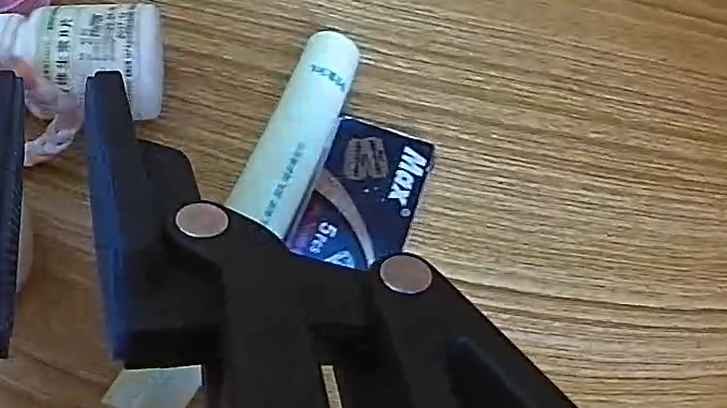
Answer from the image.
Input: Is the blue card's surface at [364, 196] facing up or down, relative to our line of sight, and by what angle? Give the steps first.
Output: Normal (right, down, forward): (0.23, -0.40, -0.89)
Result: 25 deg up
